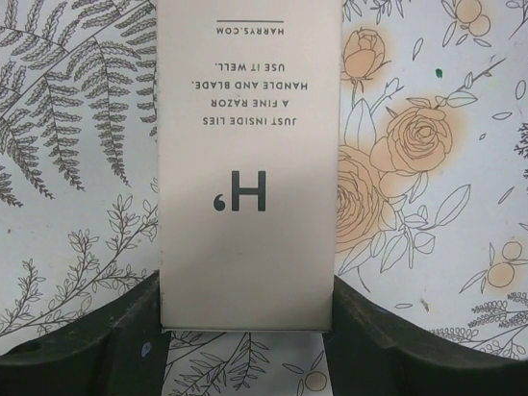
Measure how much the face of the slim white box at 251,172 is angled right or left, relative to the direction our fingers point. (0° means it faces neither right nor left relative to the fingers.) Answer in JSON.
{"direction": "right", "degrees": 1}
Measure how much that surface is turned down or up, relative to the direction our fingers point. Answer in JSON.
{"direction": "up", "degrees": 44}
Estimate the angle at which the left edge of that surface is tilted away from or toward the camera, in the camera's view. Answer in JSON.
{"direction": "toward", "degrees": 1}
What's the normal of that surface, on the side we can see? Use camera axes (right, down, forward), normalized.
(0.04, 0.01, -1.00)
